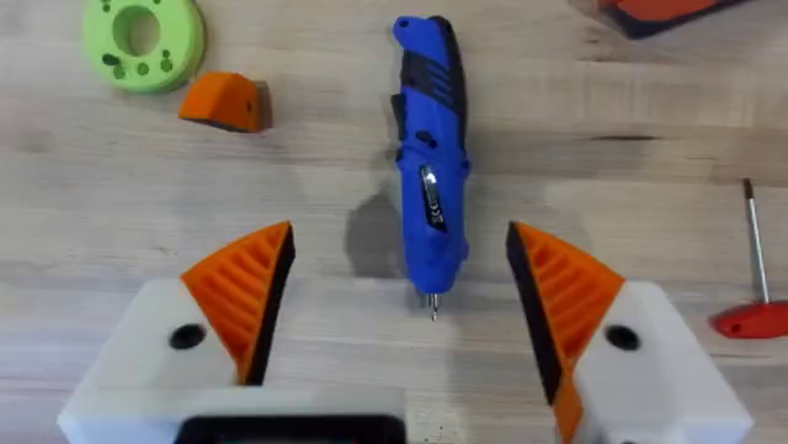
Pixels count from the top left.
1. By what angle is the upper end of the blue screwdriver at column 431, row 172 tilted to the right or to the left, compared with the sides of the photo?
1 degree to the left
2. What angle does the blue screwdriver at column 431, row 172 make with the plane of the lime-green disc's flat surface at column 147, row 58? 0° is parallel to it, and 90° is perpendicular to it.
2 degrees
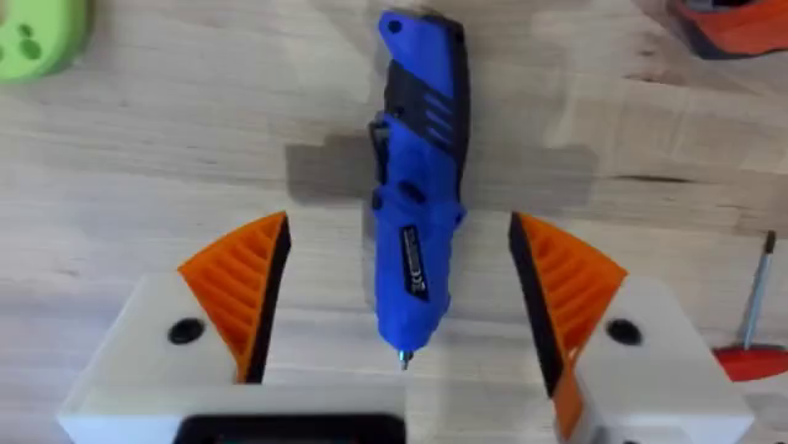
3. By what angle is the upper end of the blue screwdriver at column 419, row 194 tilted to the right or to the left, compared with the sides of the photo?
5 degrees to the right
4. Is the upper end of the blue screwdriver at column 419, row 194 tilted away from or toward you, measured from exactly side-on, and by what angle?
21 degrees toward me
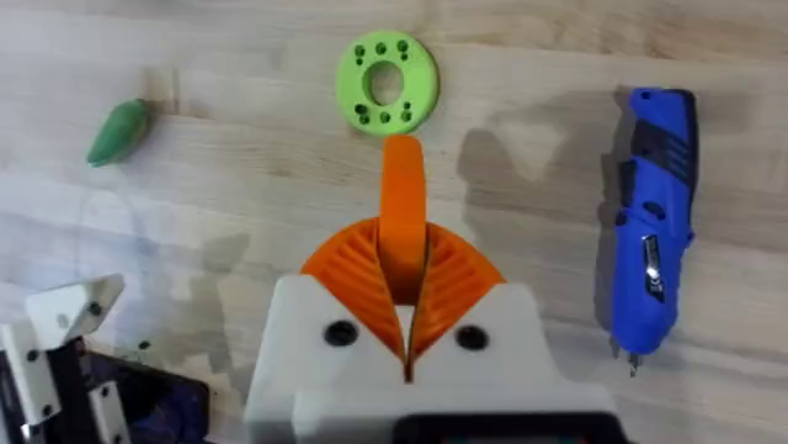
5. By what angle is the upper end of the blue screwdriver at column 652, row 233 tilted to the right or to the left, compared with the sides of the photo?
7 degrees to the right
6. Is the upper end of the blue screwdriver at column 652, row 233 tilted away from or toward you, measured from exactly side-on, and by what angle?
6 degrees toward me
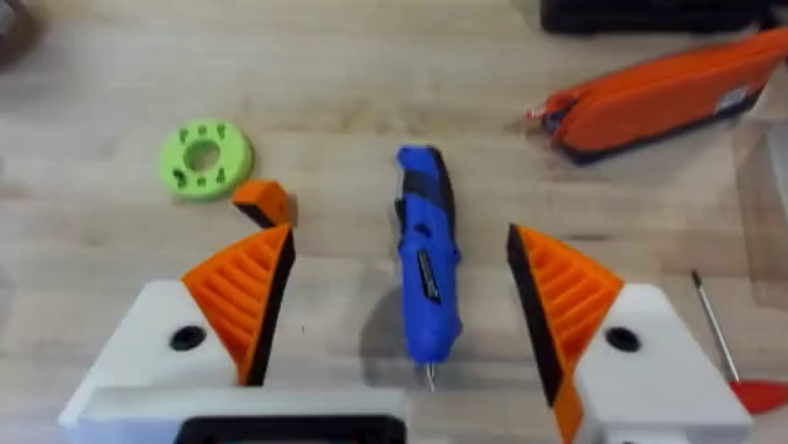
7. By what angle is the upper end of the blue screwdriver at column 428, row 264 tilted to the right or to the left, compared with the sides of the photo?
1 degree to the left
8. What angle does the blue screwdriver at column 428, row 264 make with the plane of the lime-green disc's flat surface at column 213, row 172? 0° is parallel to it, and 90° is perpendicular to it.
1 degree
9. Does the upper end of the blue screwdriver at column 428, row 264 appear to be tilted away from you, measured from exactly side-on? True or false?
true
